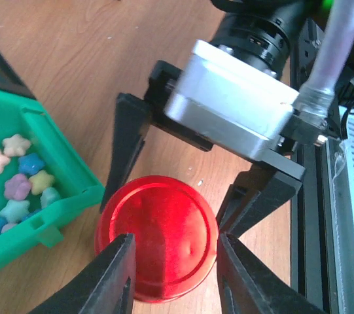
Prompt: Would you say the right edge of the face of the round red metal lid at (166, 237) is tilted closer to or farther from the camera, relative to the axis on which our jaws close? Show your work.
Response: Normal (right, down, forward): (0.25, -0.50, -0.83)
Line between the fingertips: (1.00, 0.00, 0.00)
Result: farther

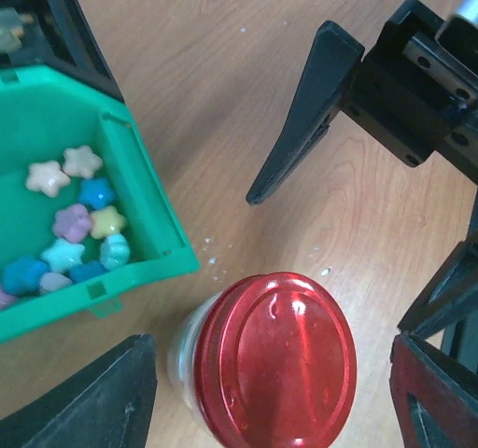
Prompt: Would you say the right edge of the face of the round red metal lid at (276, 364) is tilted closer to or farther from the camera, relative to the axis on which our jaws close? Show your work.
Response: Normal (right, down, forward): (0.45, -0.31, -0.84)
Line between the fingertips: (1.00, 0.00, -0.10)
Result: farther

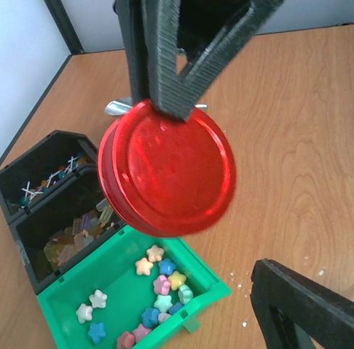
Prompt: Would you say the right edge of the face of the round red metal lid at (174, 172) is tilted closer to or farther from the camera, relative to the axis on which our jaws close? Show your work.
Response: Normal (right, down, forward): (0.50, -0.23, -0.83)
Line between the fingertips: (0.98, 0.00, 0.19)
Result: farther

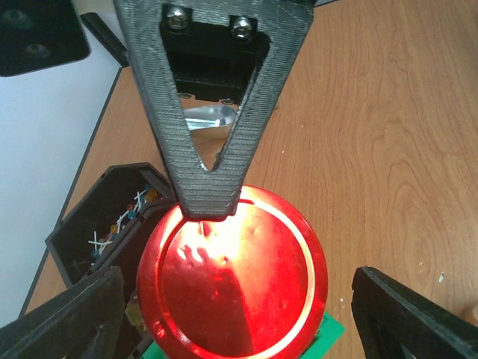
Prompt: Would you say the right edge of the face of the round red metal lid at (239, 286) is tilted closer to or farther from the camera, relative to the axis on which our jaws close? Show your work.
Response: Normal (right, down, forward): (0.15, -0.34, -0.93)
Line between the fingertips: (1.00, 0.00, 0.00)
Result: farther

